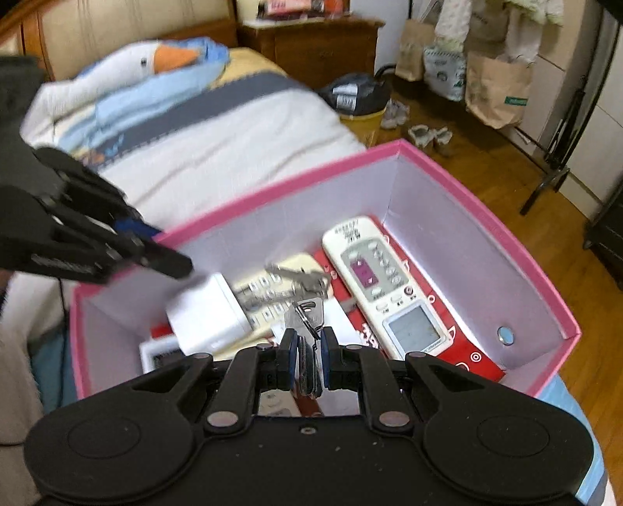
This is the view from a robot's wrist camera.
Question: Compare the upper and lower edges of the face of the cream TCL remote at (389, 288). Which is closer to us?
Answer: lower

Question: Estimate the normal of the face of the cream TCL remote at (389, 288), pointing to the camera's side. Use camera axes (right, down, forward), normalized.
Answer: x=-0.04, y=-0.50, z=-0.87

